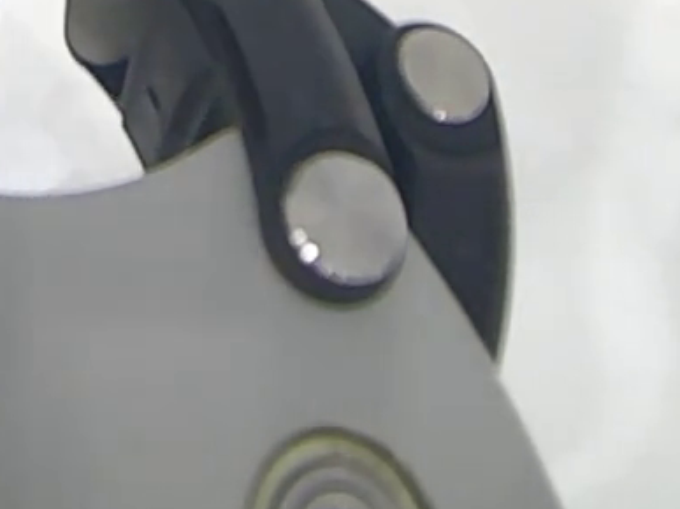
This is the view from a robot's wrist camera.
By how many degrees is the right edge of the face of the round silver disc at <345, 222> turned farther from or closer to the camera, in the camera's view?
farther from the camera by 19°
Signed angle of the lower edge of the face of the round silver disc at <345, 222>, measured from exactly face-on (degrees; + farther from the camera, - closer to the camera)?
-18
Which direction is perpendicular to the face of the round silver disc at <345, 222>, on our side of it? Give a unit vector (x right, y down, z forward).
[0.31, -0.26, -0.92]
